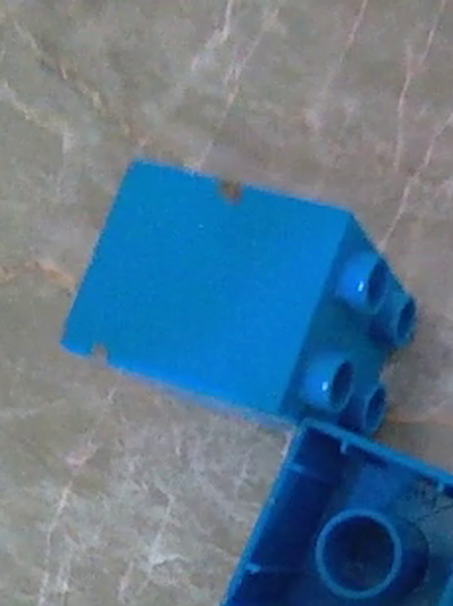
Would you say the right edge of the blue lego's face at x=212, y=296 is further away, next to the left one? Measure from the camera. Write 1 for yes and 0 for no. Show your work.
Normal (right, down, forward): [-0.46, -0.33, -0.83]
Result: 0
